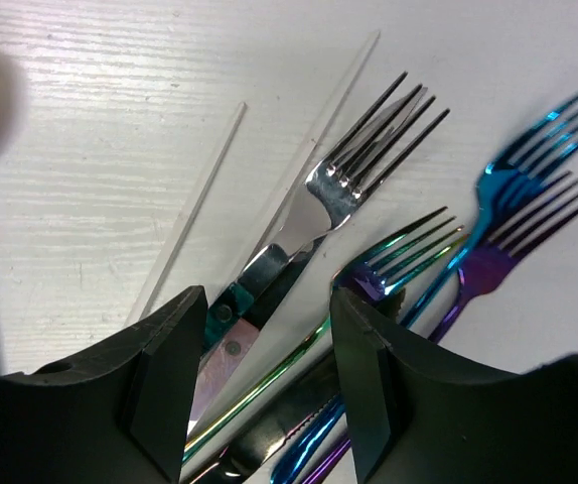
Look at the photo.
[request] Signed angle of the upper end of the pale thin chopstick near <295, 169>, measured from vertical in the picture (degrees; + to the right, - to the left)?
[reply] 31
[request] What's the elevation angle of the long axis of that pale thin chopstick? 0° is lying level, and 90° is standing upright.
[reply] 0°
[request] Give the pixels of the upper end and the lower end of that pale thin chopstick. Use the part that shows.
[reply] <377, 31> and <223, 292>
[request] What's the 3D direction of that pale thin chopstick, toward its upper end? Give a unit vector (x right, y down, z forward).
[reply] (0.51, -0.85, -0.08)
